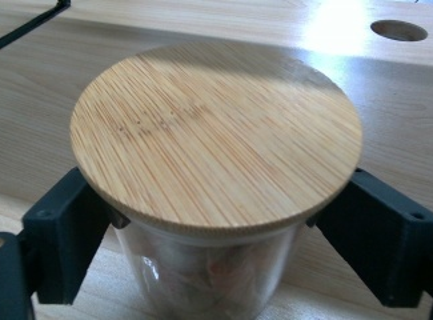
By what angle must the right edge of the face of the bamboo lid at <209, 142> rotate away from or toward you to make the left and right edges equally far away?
turn it toward me by 3°

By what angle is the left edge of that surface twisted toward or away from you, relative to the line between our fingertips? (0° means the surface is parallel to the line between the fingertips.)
away by 2°

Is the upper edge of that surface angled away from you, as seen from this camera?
yes

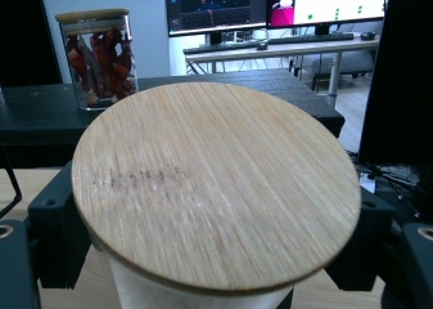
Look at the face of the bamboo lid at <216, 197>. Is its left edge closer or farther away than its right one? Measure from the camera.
closer

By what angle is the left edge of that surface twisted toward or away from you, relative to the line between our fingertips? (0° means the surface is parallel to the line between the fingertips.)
0°

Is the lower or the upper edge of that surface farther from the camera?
upper

